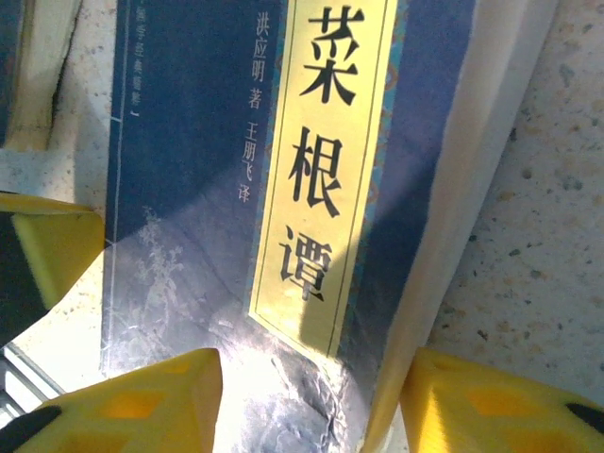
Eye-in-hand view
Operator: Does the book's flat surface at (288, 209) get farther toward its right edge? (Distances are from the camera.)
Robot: No.
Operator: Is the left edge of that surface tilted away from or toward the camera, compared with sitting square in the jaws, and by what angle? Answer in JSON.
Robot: {"direction": "away", "degrees": 37}
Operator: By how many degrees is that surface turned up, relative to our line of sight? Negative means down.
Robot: -9
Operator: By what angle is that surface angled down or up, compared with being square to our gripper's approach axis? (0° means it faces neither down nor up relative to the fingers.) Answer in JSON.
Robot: {"direction": "up", "degrees": 15}
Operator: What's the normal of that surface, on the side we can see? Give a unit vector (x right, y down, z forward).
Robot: [-0.61, 0.15, -0.78]
